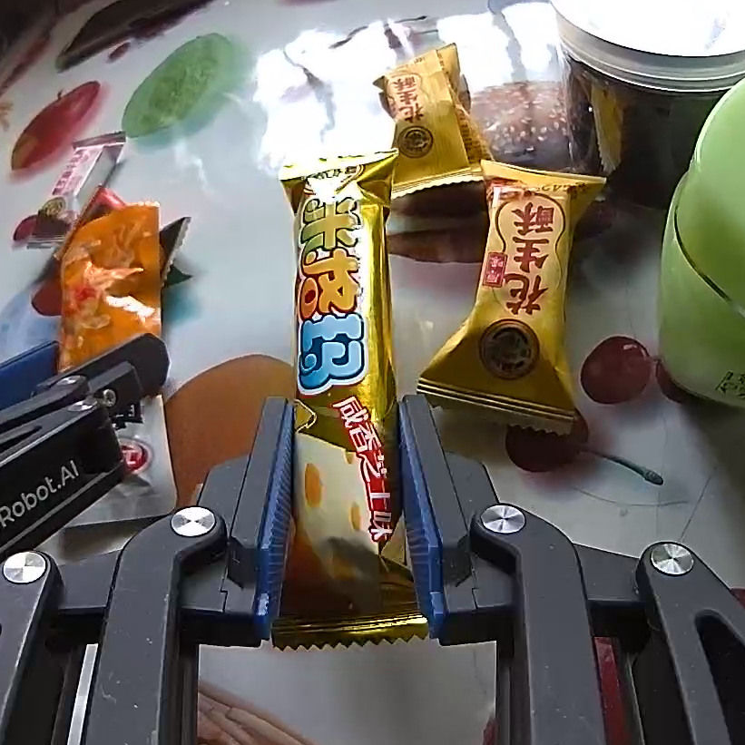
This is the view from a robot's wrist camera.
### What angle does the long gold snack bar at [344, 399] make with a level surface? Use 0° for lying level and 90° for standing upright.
1°

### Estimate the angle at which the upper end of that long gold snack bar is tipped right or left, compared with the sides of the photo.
1° left

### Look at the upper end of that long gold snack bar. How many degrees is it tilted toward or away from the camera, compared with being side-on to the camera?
26° away from the camera

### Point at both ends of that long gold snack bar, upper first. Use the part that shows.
[340, 151] and [348, 645]

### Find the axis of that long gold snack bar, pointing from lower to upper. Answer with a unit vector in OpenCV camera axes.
(-0.04, -0.91, 0.40)

